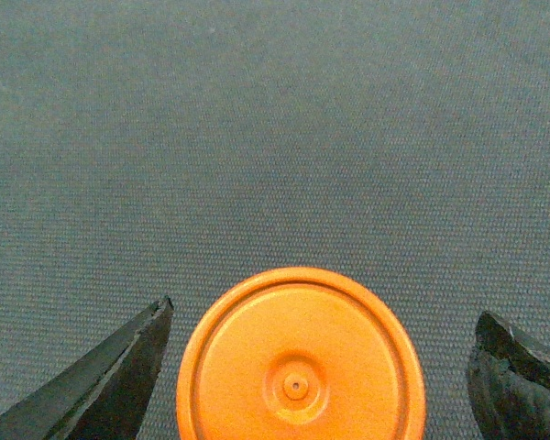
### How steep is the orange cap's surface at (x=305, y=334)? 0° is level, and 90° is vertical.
9 degrees.

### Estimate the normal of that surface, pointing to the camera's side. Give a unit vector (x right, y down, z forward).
x=-0.09, y=-0.35, z=-0.93

